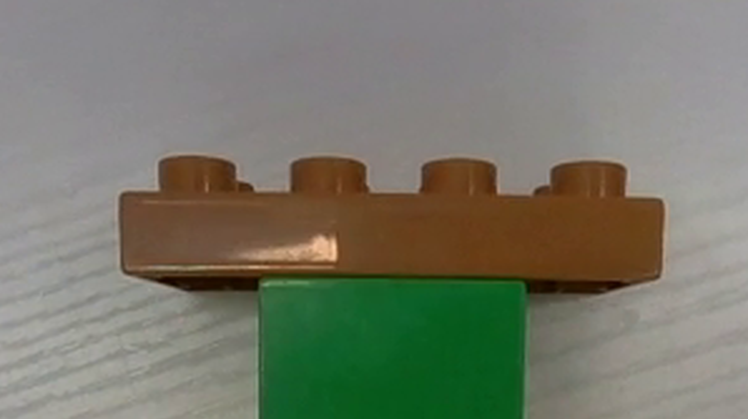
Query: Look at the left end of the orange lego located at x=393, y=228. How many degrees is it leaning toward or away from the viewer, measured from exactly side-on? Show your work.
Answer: Ends: left x=119, y=220; right x=663, y=238
Axis, right to left (right, down, forward): x=-1.00, y=-0.03, z=0.04
Result: Away from the viewer by 1°
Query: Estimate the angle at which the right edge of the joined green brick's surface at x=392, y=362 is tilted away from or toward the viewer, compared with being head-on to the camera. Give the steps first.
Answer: Normal (right, down, forward): x=-0.04, y=-0.22, z=-0.97
Result: Toward the viewer by 1°
